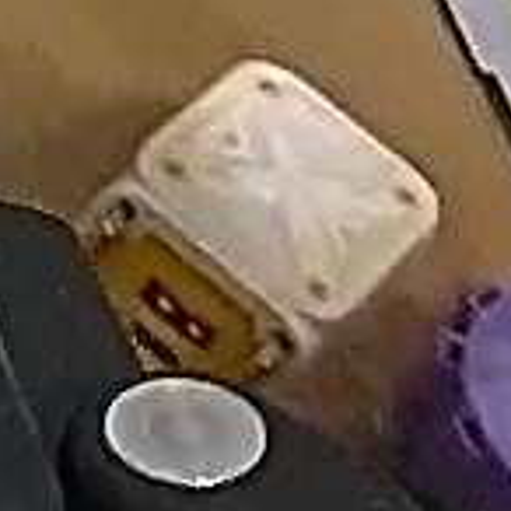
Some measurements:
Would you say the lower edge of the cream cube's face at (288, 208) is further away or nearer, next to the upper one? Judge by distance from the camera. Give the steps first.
Normal (right, down, forward): x=0.43, y=-0.60, z=-0.68
Result: nearer
